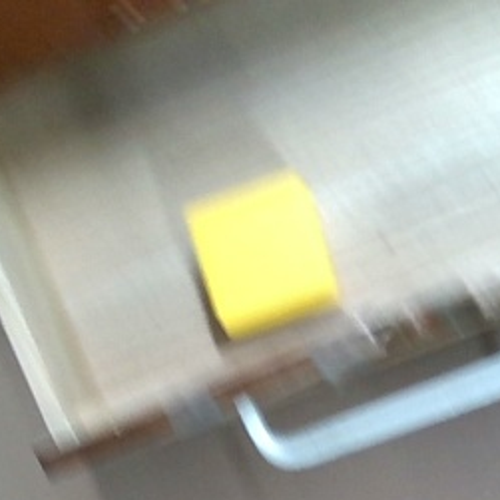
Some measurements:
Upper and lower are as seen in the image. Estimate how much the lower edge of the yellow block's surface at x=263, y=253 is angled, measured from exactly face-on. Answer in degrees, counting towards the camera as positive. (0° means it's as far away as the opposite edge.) 8
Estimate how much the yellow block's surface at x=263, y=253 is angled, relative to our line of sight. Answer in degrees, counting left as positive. 7
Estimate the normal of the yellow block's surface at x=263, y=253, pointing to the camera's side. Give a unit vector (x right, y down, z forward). [-0.14, -0.15, -0.98]
